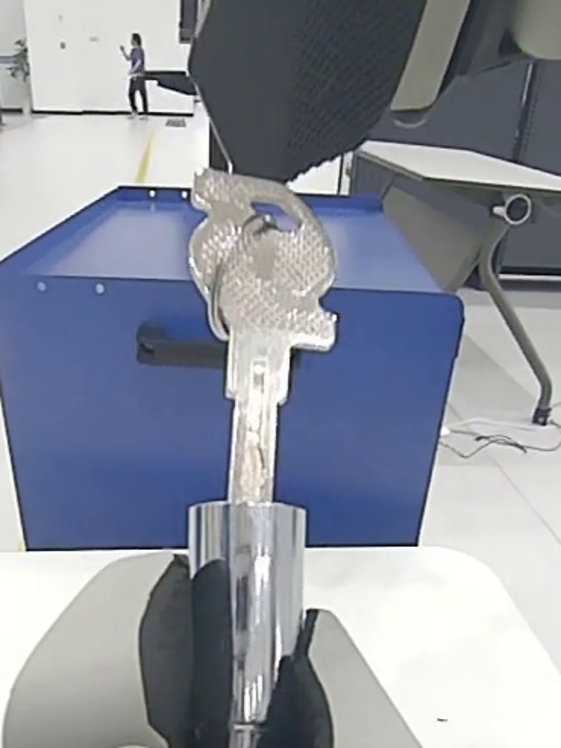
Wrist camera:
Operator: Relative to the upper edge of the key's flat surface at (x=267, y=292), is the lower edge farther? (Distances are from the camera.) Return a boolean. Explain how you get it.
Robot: Normal (right, down, forward): (0.16, -0.40, -0.90)
Result: false
